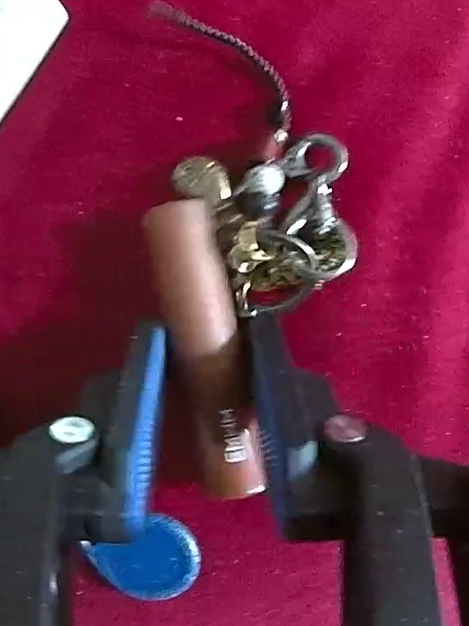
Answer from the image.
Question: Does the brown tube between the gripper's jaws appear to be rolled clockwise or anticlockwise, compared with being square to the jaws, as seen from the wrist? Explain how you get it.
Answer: Ends: upper (172, 201); lower (242, 497)
Axis, lower to upper (right, down, forward): [-0.23, -0.97, -0.03]
Fingers: [-0.05, -0.47, 0.88]
Result: anticlockwise

